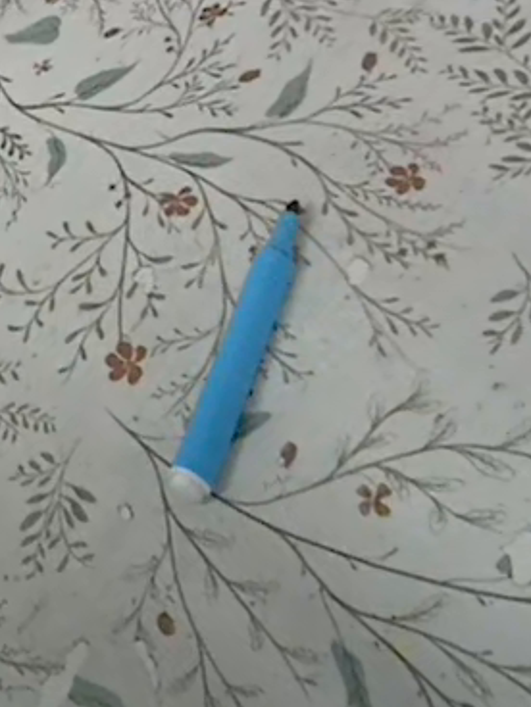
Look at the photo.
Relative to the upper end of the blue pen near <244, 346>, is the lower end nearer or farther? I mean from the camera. Nearer.
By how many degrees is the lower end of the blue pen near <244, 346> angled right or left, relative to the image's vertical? 21 deg left.
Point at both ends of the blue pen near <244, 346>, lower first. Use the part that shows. <190, 488> and <298, 204>
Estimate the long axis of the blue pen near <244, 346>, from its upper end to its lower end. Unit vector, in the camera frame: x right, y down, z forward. [-0.33, 0.83, -0.44]
